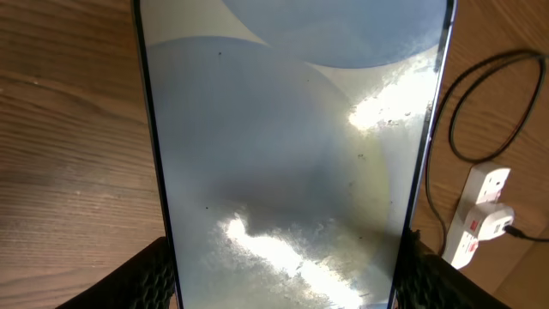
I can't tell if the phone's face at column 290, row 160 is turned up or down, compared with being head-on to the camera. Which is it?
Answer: down
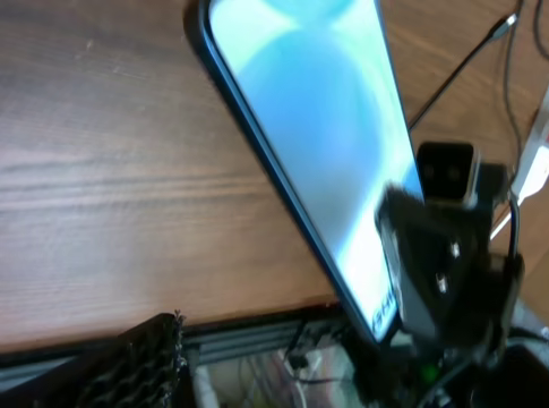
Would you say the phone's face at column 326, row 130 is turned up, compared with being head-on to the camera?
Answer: no
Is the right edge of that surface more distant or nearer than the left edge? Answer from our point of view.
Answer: more distant
